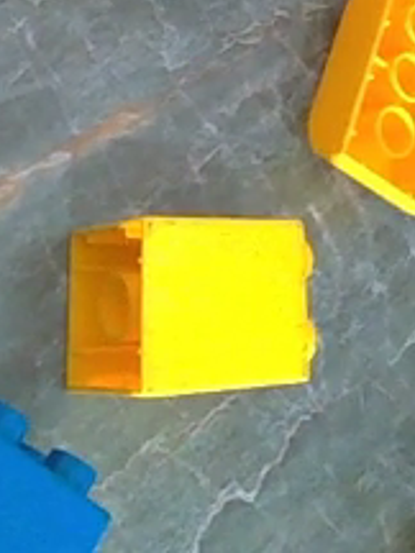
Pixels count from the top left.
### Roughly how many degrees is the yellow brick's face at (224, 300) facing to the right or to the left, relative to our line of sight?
33° to the right

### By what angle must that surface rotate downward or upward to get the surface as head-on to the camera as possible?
0°

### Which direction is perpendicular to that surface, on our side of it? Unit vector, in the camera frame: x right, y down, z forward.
x=0.53, y=-0.02, z=-0.85

